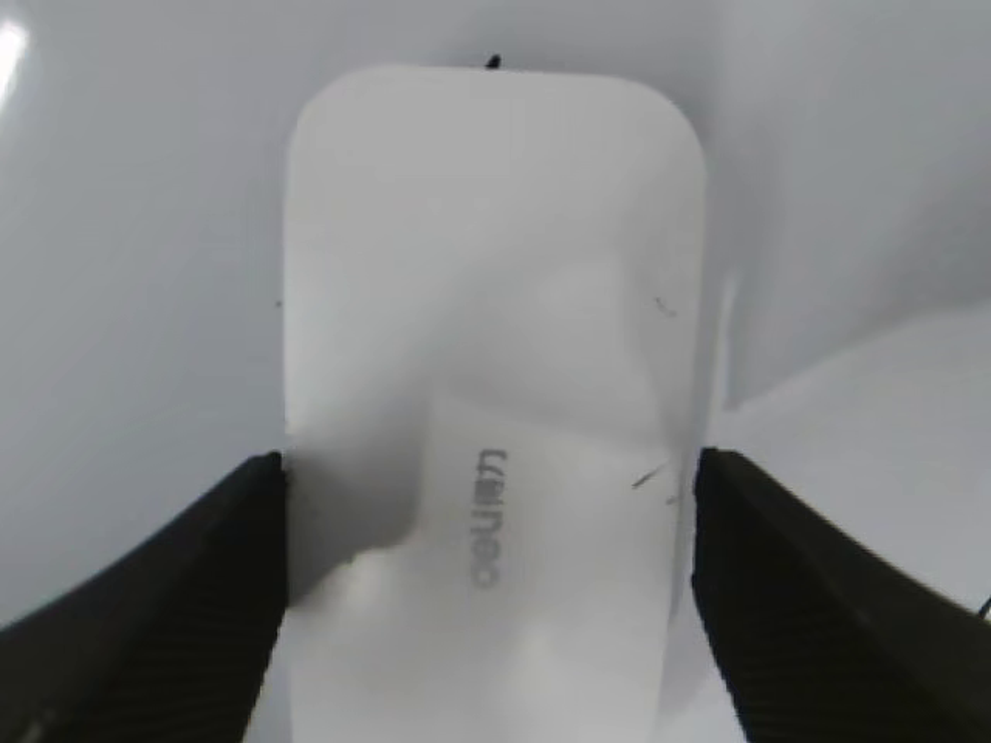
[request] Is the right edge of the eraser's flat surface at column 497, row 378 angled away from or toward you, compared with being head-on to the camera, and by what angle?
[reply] 3° away
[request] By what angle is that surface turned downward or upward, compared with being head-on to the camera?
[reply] 12° down
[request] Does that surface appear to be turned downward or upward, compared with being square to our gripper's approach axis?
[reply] Up
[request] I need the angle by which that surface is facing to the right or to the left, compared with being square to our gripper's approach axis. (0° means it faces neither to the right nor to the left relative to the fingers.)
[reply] 1° right
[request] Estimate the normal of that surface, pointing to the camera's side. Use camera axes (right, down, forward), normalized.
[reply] x=0.04, y=0.20, z=-0.98
